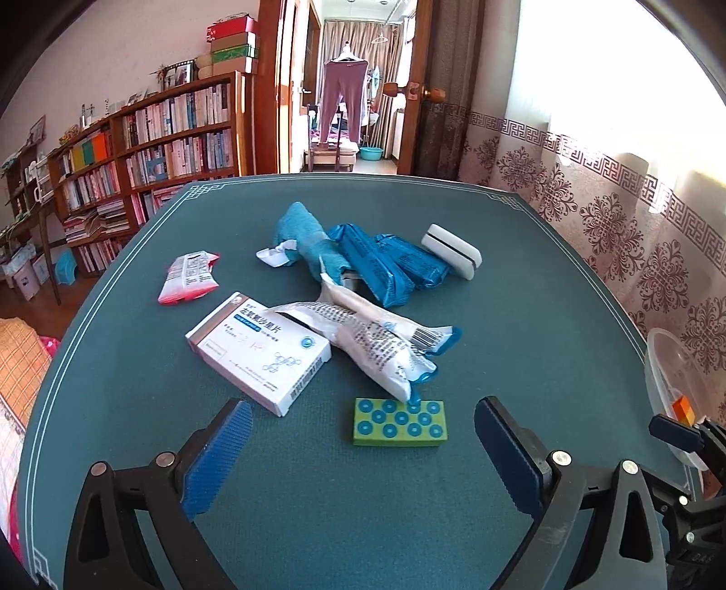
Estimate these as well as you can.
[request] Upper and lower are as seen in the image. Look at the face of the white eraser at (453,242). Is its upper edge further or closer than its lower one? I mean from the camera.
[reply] further
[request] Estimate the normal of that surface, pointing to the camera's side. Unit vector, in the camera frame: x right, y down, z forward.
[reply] [-0.43, -0.15, -0.89]
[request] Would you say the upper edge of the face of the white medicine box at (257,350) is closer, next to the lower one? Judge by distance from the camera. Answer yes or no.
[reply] no
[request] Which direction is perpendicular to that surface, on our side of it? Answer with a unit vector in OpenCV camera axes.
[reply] [0.09, -0.74, -0.67]
